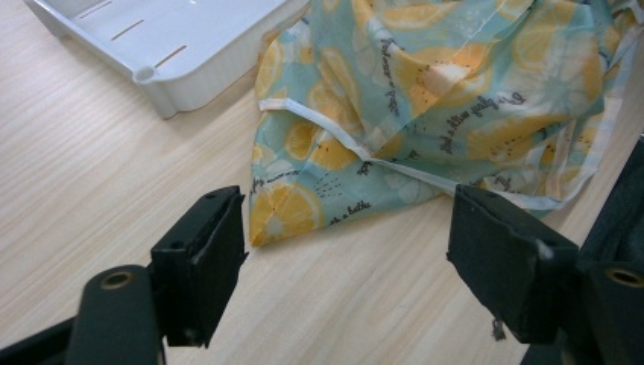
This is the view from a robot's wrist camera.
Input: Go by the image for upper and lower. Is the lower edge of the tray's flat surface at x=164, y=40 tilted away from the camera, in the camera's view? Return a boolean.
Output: false
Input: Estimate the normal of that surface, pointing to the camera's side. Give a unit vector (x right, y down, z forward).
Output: [-0.02, -0.51, -0.86]
